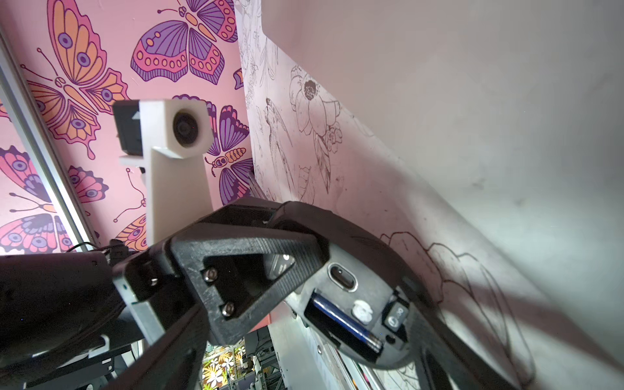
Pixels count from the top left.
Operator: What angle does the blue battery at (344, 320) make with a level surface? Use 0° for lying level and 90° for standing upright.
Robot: 32 degrees
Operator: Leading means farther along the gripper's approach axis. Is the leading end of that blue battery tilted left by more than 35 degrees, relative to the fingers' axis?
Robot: Yes
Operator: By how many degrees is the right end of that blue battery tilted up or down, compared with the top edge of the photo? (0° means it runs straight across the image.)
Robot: 37 degrees down
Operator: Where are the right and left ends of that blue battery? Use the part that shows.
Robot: (381, 348) and (311, 295)
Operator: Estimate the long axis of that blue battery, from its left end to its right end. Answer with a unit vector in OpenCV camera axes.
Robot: x=0.83, y=0.42, z=-0.37
